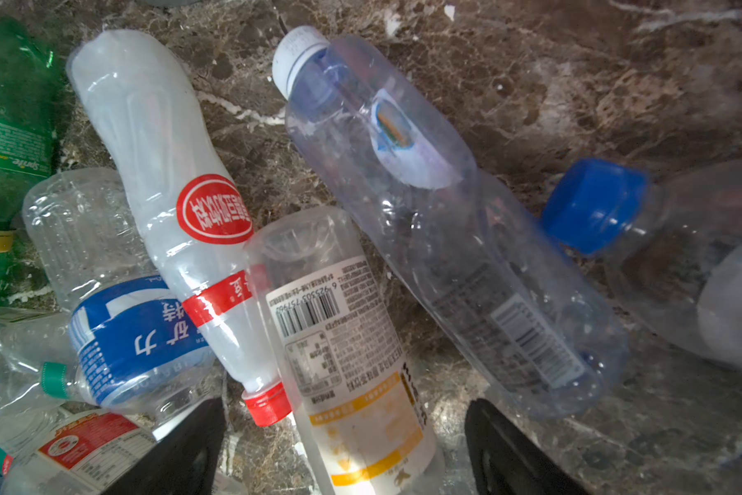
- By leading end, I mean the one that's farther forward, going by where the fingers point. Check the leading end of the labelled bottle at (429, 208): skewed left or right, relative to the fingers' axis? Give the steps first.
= Ends: upper (285, 35); lower (591, 405)
Axis, lower to upper (right, down, forward): x=-0.61, y=-0.77, z=0.19
Fingers: x=-0.10, y=-0.42, z=0.90
Result: Left
